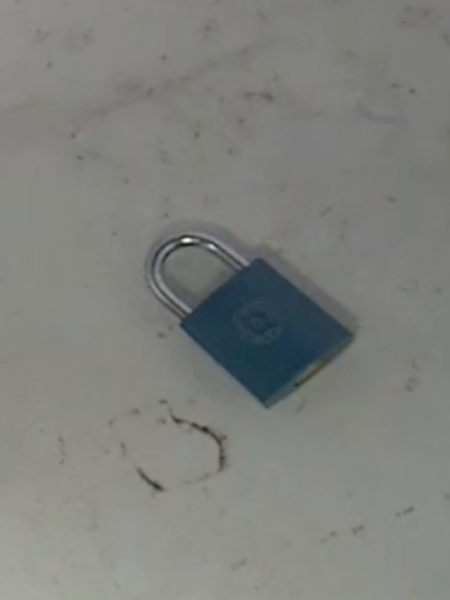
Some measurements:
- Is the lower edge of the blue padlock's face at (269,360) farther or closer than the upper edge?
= Closer.
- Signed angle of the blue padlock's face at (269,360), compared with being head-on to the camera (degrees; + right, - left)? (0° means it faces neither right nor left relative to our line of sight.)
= -3
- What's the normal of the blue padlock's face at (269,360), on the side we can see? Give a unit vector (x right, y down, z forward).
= [-0.08, -0.21, -0.97]
